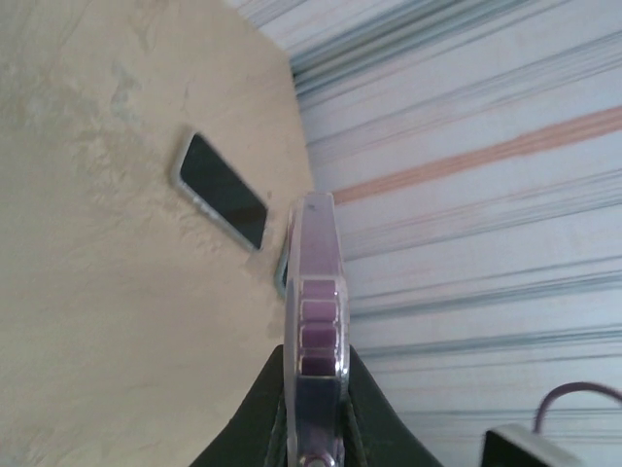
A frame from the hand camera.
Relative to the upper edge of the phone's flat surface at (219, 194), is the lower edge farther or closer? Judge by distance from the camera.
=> closer
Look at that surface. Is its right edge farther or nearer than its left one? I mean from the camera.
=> farther
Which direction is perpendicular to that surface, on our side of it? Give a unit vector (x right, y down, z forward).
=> x=0.89, y=-0.16, z=-0.43
